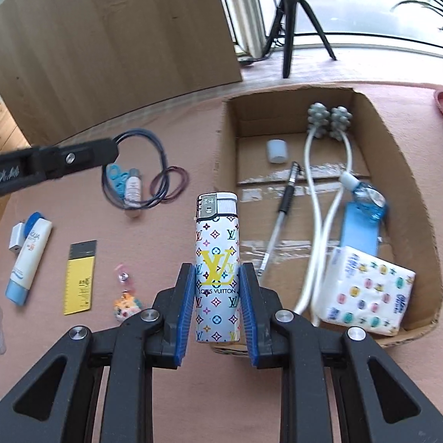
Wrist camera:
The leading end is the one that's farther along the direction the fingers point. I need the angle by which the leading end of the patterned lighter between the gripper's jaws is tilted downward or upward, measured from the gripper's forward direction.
54° up
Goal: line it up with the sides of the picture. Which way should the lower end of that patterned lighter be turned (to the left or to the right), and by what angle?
turn it 2° left
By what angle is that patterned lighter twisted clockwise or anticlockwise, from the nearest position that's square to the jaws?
3° anticlockwise
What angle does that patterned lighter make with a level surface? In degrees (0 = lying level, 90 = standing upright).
11°
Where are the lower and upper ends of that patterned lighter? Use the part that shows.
[219, 342] and [214, 192]
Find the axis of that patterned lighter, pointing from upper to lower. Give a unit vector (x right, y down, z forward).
[0.04, 0.95, -0.31]
